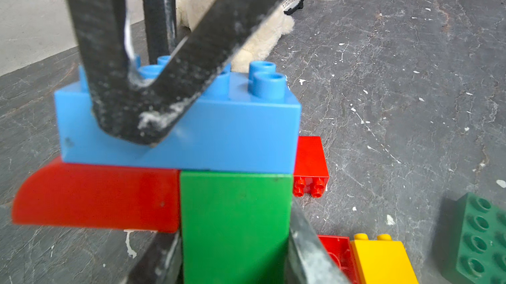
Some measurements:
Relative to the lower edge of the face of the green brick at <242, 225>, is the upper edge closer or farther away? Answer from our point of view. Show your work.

Normal (right, down, forward): [0.12, 0.43, -0.90]
Result: closer

